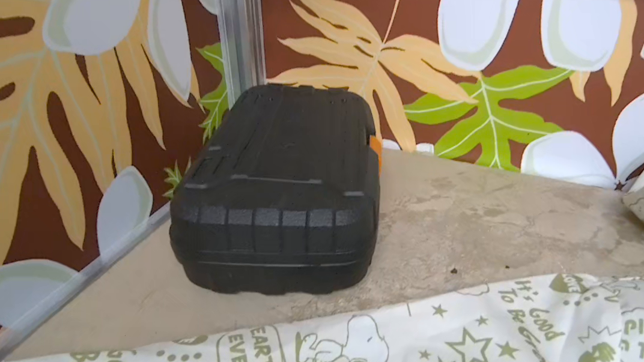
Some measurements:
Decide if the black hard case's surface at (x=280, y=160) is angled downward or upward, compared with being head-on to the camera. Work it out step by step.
Normal (right, down, forward): [0.01, -0.87, -0.50]
Result: Upward
